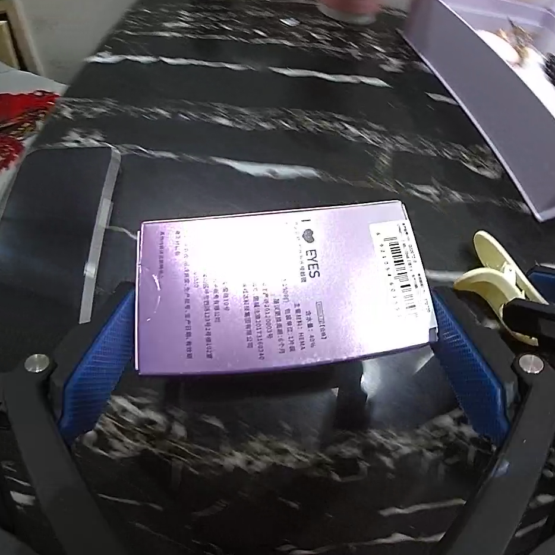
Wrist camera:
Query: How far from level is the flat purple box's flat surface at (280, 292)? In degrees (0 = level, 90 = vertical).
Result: 6°
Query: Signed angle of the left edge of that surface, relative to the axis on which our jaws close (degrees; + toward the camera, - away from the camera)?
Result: 1
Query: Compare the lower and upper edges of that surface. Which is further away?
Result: Upper
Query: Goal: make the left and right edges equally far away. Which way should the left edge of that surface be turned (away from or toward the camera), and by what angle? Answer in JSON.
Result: {"turn": "away", "degrees": 2}
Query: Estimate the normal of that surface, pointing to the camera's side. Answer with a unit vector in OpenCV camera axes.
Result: (0.03, -0.29, -0.96)
